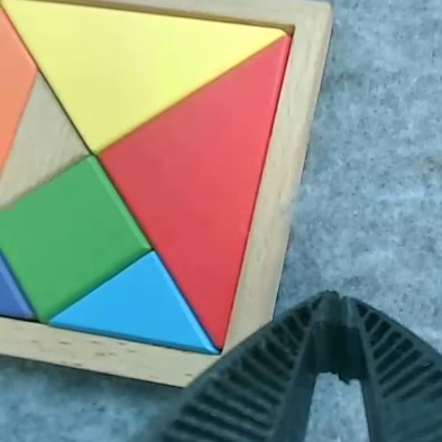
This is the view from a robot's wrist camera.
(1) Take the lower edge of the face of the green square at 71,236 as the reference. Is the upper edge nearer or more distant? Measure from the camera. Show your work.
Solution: Normal (right, down, forward): (-0.30, -0.23, -0.93)
Result: More distant.
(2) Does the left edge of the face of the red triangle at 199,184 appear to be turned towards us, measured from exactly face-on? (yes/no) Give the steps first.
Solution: Normal (right, down, forward): (-0.28, -0.22, -0.93)
Result: No.
